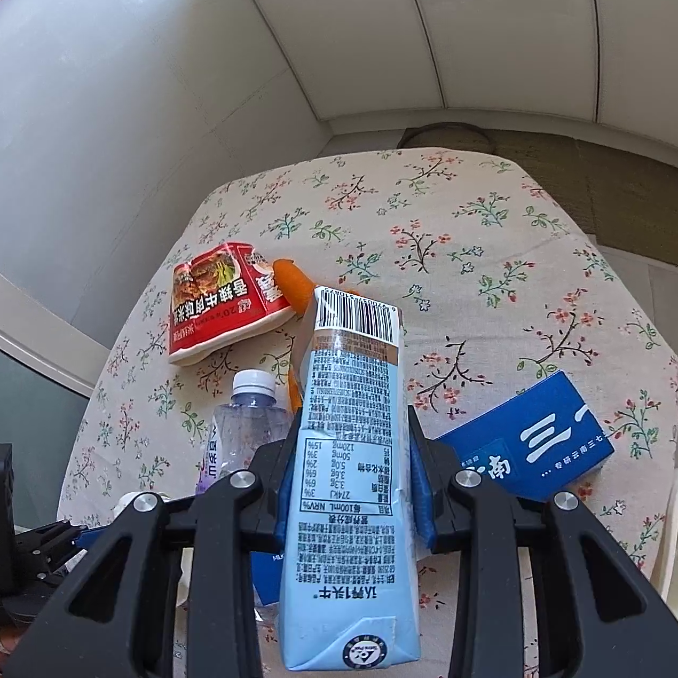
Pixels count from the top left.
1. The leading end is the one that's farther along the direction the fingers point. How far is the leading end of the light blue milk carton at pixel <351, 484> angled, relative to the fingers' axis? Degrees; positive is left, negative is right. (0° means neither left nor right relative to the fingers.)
-4
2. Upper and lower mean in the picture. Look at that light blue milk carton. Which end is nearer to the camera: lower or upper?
Lower.
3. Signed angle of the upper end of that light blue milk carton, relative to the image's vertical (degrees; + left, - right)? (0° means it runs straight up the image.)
-3
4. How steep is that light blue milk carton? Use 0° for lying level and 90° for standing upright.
15°.
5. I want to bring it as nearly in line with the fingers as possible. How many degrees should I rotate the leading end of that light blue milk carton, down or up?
Turn it 34° down.
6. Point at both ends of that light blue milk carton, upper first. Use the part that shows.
<362, 288> and <339, 673>
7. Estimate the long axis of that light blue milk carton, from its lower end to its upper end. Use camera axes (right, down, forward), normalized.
(0.08, -0.76, 0.65)
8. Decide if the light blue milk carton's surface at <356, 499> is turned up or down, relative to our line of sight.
Up.
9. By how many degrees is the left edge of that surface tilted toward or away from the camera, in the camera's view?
4° toward.
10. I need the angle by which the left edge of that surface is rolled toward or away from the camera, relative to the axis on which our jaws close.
4° toward.
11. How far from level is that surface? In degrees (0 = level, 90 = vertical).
27°.
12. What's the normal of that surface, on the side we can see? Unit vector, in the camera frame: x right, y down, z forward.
(0.03, -0.64, -0.76)
